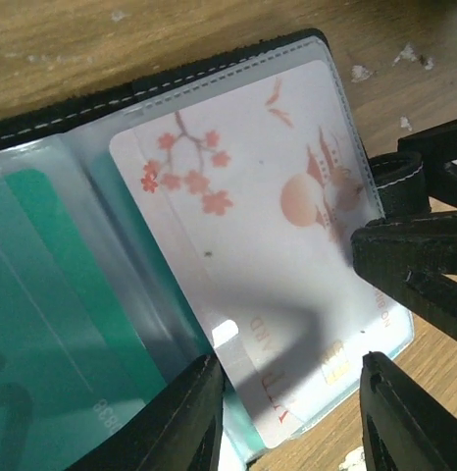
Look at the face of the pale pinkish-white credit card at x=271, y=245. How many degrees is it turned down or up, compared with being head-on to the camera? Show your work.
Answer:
Normal (right, down, forward): [0.36, 0.12, -0.93]
Result: down by 9 deg
